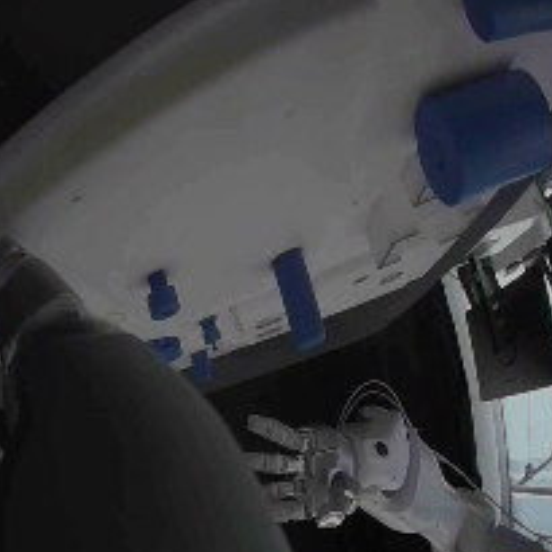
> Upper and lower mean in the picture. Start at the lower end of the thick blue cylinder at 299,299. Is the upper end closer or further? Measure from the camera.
Further.
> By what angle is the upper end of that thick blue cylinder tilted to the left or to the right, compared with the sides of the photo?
Left by 16 degrees.
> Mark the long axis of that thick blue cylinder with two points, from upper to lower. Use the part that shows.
285,252 and 312,348
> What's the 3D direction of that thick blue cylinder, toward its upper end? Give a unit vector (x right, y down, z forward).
[-0.35, -0.91, 0.20]
